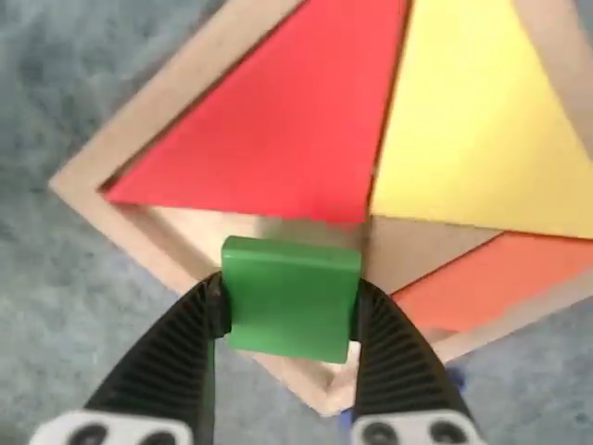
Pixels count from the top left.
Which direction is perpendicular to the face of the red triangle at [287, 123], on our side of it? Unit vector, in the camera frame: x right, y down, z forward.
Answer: [-0.07, 0.49, -0.87]
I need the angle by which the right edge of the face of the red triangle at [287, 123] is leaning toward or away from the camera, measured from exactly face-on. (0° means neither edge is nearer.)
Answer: toward by 5°
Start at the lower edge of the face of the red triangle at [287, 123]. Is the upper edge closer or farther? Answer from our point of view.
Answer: closer
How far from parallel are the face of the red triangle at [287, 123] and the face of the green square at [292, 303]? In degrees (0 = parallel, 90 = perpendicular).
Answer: 4°
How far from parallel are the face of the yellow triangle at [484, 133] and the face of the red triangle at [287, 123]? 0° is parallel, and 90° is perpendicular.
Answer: 2°
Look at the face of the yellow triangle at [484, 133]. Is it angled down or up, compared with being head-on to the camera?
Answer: down
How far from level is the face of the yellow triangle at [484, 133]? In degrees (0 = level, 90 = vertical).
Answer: 5°
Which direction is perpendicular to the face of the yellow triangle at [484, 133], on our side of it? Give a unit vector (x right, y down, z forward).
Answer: [-0.03, 0.48, -0.88]
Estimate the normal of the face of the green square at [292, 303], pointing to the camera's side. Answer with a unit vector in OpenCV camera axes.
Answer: [-0.13, 0.46, -0.88]
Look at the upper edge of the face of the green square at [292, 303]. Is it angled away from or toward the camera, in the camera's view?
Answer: toward
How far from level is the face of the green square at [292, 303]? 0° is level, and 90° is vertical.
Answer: 2°
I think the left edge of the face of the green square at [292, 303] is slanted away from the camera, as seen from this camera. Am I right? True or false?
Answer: true
